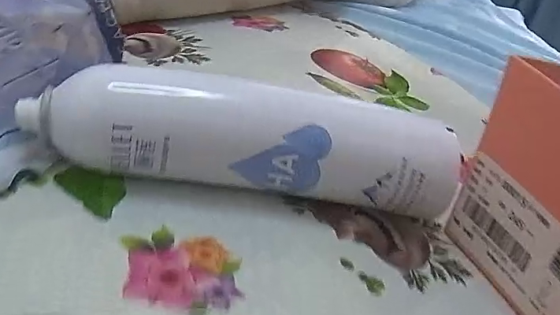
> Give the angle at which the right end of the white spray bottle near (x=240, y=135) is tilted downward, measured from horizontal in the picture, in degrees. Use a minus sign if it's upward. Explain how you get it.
Ends: right (x=459, y=186); left (x=15, y=113)
Result: 9
